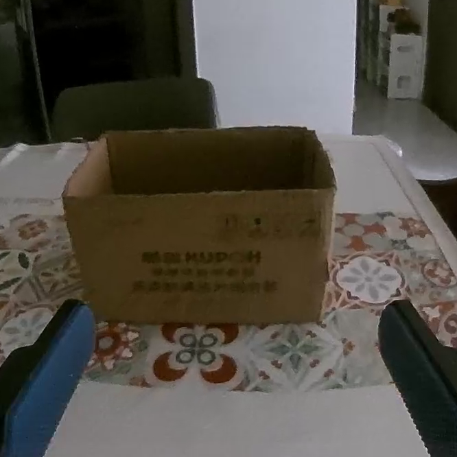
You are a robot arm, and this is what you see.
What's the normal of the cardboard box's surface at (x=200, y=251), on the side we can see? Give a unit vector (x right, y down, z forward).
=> (-0.04, 0.56, -0.83)
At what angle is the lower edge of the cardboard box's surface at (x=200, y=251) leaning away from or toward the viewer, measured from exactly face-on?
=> away from the viewer by 38°
